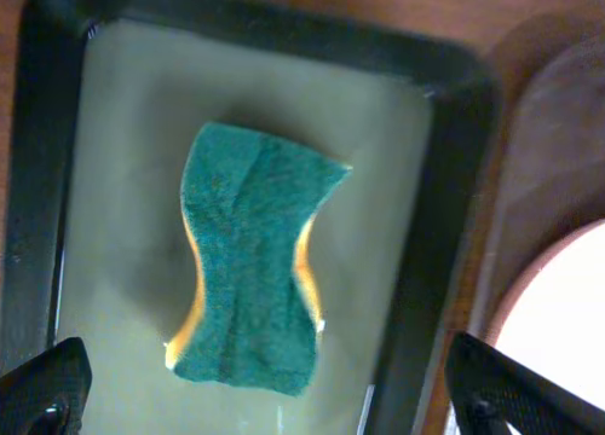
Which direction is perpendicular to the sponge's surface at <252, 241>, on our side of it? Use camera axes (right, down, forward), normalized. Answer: [0.18, 0.14, -0.97]
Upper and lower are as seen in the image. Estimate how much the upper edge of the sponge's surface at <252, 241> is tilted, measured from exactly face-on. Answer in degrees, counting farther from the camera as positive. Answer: -11
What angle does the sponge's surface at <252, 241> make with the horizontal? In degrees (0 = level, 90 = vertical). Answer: 2 degrees
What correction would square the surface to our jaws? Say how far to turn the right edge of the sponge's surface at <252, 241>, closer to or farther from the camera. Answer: Turn it closer to the camera by 6 degrees
